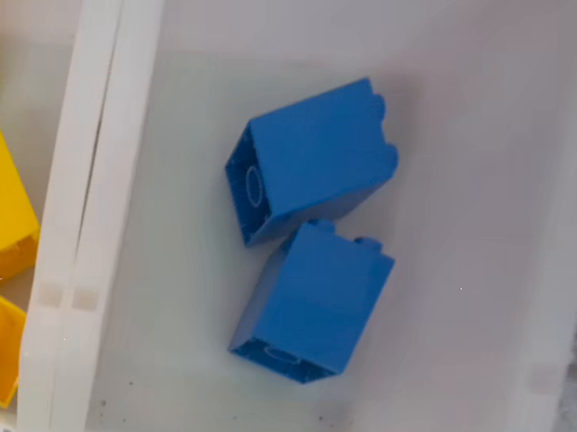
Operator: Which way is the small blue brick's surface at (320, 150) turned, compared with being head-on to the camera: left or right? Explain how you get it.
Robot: Normal (right, down, forward): [0.33, -0.33, -0.89]
Result: right
